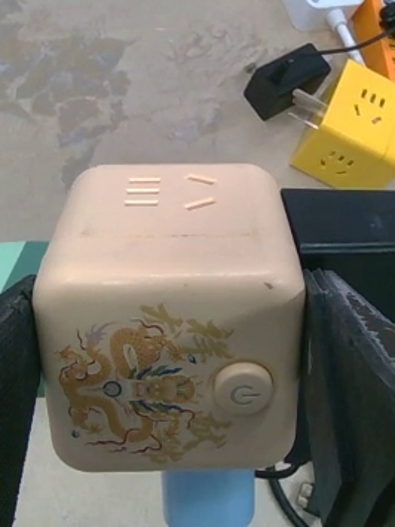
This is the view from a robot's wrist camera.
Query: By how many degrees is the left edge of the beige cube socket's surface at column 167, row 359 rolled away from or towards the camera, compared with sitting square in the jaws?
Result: 2 degrees towards the camera.
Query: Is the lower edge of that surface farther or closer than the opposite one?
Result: Farther.
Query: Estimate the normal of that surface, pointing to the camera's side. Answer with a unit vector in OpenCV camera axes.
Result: [0.02, 0.49, -0.87]
